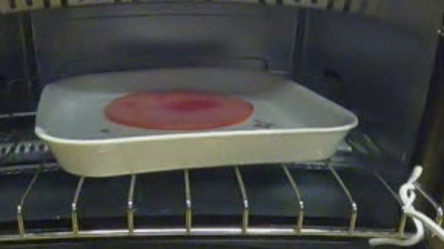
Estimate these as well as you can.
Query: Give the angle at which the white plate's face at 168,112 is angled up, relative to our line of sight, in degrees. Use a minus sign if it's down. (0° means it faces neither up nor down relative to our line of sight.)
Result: 67
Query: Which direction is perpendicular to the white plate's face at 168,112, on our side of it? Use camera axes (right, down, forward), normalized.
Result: [0.09, -0.91, -0.40]
